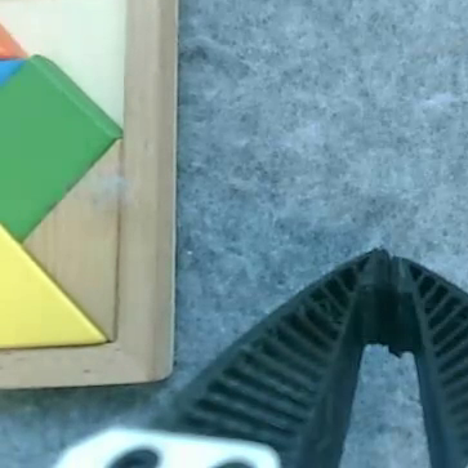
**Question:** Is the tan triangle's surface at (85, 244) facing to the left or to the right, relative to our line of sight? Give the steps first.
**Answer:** Normal (right, down, forward): [-0.39, -0.07, -0.92]
Result: To the left

